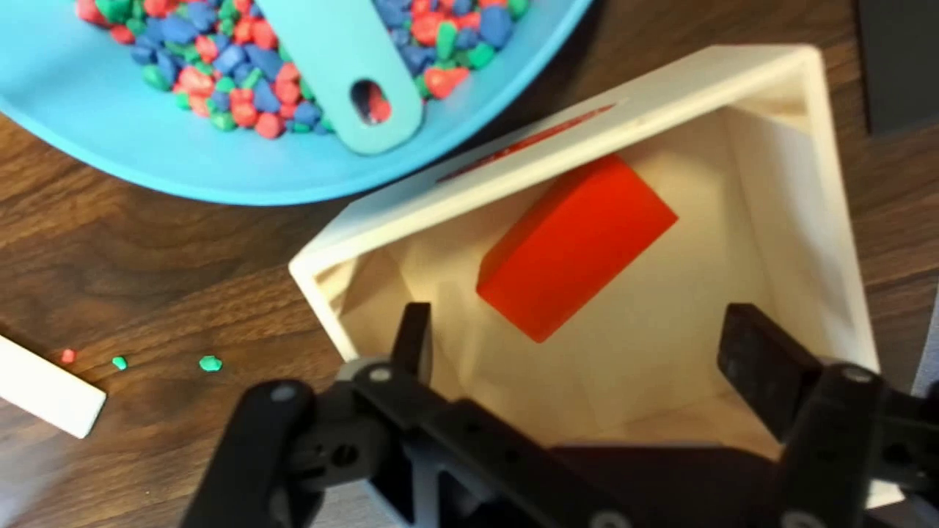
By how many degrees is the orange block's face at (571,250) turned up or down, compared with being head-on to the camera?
down by 22 degrees

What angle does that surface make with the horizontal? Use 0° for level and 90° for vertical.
2 degrees

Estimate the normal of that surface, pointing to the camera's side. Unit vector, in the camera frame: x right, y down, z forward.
[-0.08, 0.40, -0.91]

